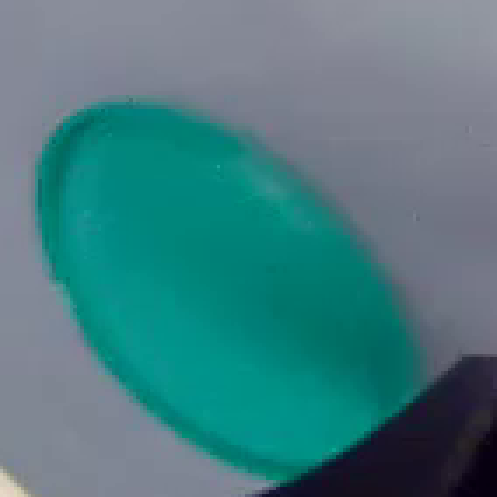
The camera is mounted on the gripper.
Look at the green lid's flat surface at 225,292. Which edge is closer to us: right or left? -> The right edge.
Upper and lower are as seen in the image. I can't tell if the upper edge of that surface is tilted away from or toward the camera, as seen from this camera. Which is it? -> Toward the camera.
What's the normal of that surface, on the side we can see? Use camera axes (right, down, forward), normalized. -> [-0.48, 0.39, -0.79]
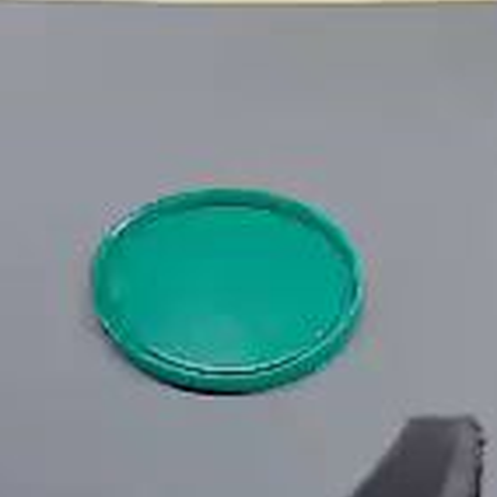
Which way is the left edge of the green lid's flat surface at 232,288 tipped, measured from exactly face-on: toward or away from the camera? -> Away from the camera.
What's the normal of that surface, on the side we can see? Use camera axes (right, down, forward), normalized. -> [-0.12, -0.72, -0.68]
